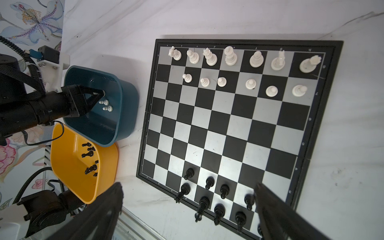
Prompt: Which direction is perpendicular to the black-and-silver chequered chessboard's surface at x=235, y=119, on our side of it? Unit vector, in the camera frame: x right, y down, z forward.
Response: x=-0.39, y=0.06, z=-0.92

